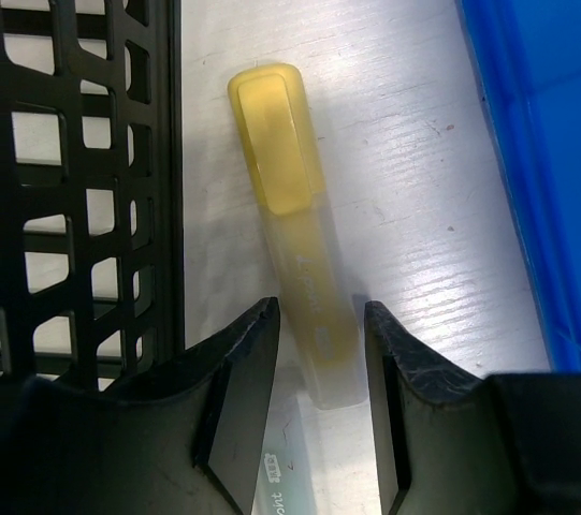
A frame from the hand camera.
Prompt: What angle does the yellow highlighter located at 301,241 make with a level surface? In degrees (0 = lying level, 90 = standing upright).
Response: 4 degrees

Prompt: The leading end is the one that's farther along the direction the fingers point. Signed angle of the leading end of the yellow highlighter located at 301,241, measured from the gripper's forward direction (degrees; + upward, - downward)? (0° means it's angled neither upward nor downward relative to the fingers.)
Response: 57

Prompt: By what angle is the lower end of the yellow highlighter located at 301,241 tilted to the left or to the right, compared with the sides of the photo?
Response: 13 degrees to the right

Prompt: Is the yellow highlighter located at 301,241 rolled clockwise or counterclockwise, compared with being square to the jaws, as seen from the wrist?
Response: counterclockwise

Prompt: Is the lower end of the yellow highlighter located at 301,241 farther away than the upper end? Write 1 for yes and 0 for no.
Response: 1

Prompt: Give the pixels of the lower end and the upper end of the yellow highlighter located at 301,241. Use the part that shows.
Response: 341,407 and 259,66

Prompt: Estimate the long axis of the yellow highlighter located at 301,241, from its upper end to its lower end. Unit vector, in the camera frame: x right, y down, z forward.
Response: [0.23, 0.94, 0.26]

